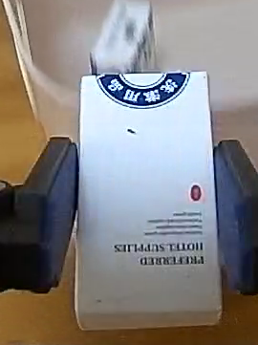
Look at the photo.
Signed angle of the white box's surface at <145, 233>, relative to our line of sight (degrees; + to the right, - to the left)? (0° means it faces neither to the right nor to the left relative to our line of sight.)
-1
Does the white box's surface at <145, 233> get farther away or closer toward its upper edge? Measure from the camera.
farther away
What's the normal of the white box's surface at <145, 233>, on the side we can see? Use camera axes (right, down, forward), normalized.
[-0.04, -0.29, -0.96]
